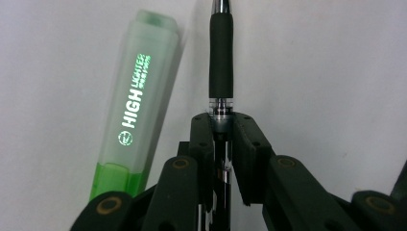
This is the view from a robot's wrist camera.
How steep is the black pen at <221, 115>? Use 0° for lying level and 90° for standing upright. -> 4 degrees.
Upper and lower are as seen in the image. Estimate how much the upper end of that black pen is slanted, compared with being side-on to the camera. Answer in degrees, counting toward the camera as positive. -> 11
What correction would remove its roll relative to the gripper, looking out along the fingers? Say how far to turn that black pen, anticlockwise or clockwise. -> Turn it clockwise by 2 degrees.
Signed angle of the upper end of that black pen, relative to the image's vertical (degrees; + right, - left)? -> -1
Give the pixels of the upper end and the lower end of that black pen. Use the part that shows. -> <219, 0> and <223, 230>
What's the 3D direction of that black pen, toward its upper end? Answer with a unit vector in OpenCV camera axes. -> [-0.03, -0.99, -0.14]
